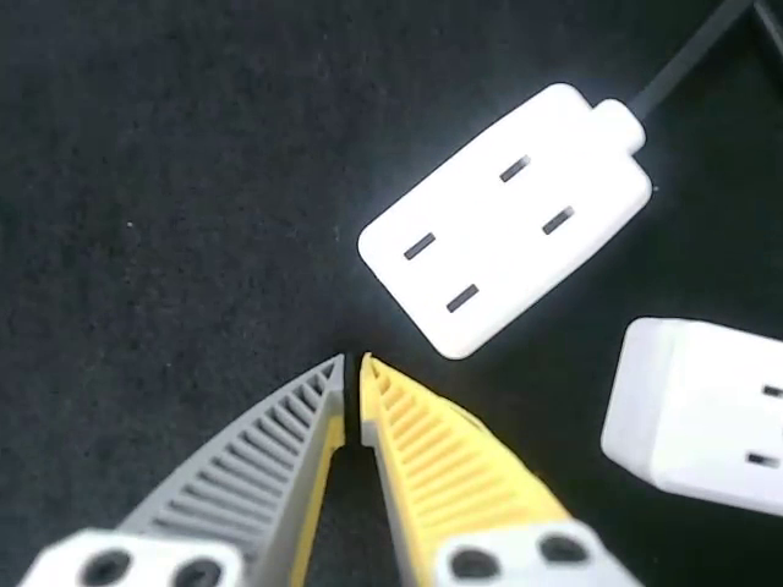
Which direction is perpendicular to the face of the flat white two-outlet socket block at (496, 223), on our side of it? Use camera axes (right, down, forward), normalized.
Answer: [-0.03, -0.04, -1.00]
